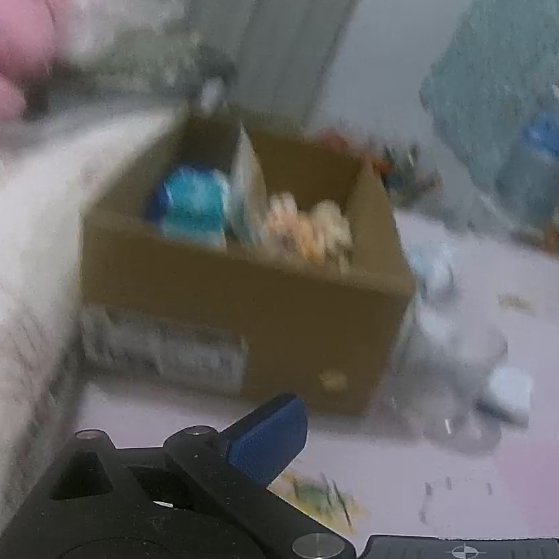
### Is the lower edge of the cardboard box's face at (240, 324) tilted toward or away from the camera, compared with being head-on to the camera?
Away from the camera.

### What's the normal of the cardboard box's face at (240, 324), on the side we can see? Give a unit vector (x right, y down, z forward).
(-0.03, 0.49, -0.87)

